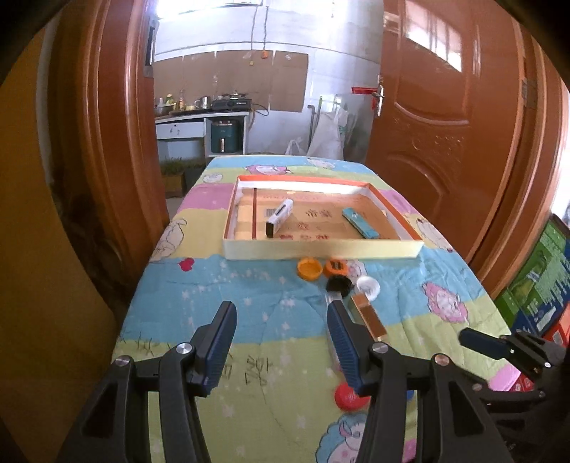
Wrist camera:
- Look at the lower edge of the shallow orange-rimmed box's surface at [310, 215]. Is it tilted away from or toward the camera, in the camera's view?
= Toward the camera.
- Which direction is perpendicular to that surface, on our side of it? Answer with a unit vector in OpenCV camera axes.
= (0.07, -0.81, -0.58)
